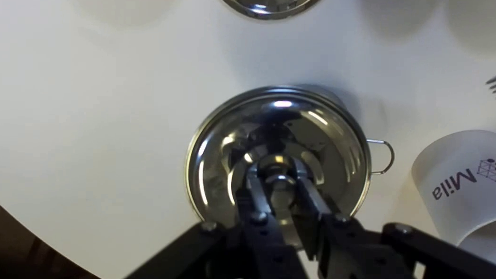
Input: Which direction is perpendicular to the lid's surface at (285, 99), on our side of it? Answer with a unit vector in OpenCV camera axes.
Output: [0.04, 0.25, -0.97]
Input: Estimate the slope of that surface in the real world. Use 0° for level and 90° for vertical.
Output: 20 degrees
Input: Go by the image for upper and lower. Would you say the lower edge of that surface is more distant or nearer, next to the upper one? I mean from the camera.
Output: more distant
